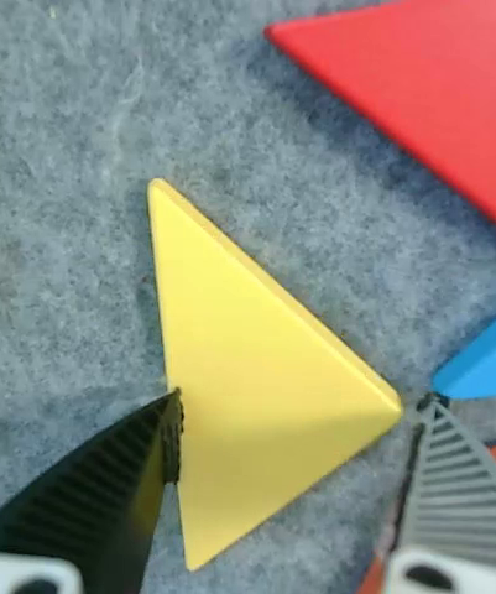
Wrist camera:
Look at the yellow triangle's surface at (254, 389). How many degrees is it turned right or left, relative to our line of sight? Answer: Left by 6 degrees.
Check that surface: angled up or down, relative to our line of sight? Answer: Down.
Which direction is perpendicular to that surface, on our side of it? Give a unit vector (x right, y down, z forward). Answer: [-0.09, 0.38, -0.92]
